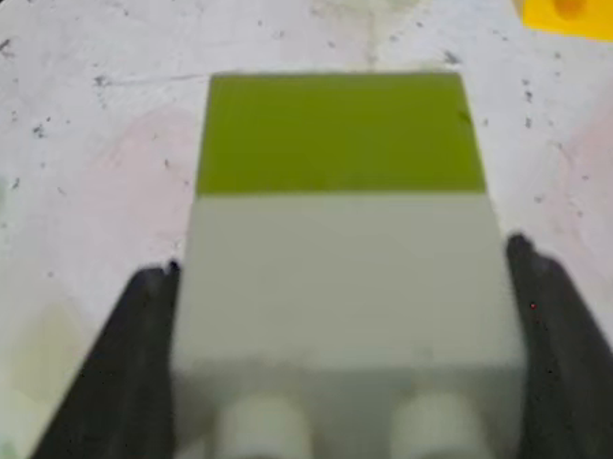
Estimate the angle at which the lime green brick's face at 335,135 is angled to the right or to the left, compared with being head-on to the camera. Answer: Left by 1 degree.
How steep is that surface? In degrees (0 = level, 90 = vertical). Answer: 74 degrees.
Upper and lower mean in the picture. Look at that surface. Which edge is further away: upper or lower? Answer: Upper.
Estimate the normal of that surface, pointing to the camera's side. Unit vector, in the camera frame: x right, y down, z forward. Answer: [-0.02, -0.68, -0.74]
